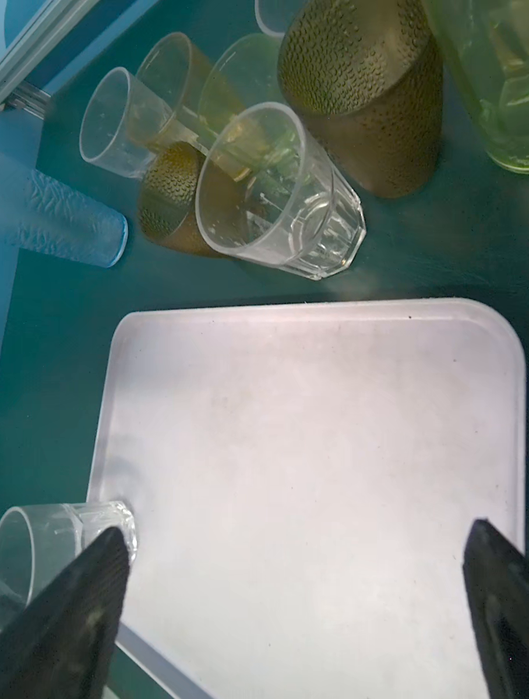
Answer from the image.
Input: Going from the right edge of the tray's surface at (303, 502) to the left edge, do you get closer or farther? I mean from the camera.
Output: farther
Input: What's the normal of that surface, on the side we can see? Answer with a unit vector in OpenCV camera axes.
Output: [-0.64, -0.13, -0.76]
